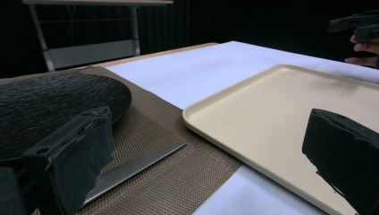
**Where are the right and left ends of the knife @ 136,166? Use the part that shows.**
184,141 and 79,196

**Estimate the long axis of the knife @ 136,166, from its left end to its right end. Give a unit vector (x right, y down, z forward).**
(0.75, -0.30, 0.59)

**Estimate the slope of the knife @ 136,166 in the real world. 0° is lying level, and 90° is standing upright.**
0°

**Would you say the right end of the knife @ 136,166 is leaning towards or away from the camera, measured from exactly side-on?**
away

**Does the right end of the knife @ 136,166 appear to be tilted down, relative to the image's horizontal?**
no

